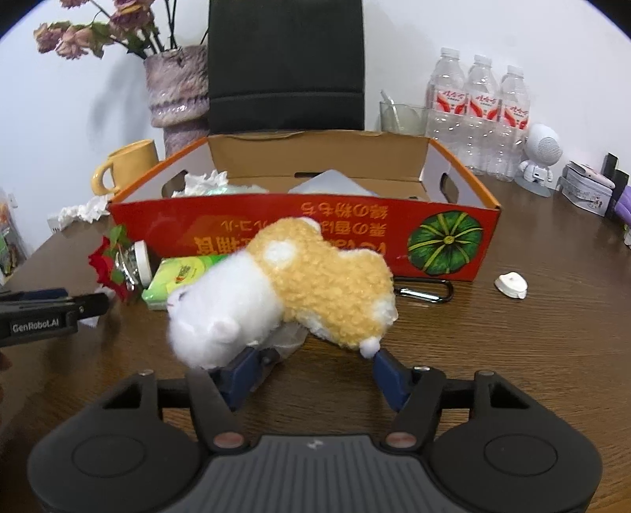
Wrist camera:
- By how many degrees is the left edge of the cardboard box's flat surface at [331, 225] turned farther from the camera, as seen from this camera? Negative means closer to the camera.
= 3
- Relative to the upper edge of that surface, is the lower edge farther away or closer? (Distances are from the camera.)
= Farther away
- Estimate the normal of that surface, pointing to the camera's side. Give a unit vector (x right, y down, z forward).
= (-0.09, 0.59, -0.80)
